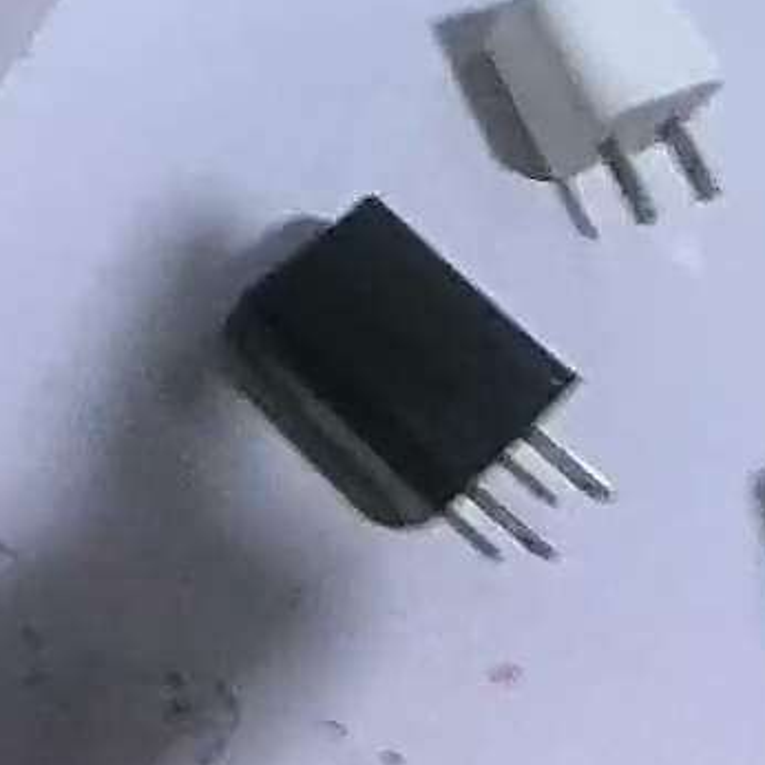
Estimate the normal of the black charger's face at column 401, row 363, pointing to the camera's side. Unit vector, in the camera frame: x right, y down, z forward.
x=0.22, y=-0.22, z=-0.95
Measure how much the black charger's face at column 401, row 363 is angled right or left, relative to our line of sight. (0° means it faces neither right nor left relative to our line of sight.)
14° right.
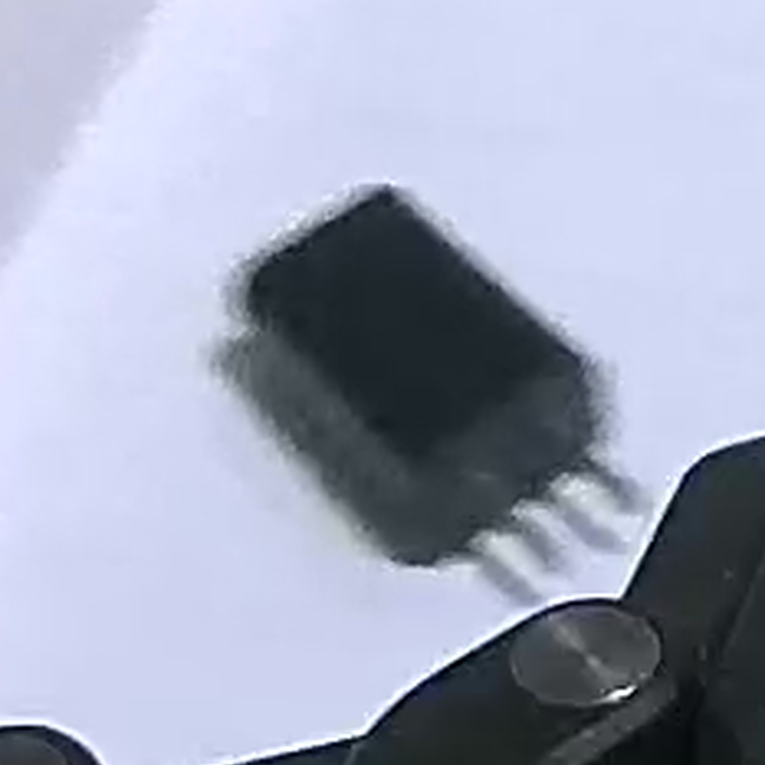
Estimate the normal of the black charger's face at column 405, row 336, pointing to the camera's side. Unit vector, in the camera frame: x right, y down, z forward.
x=-0.15, y=-0.61, z=-0.78
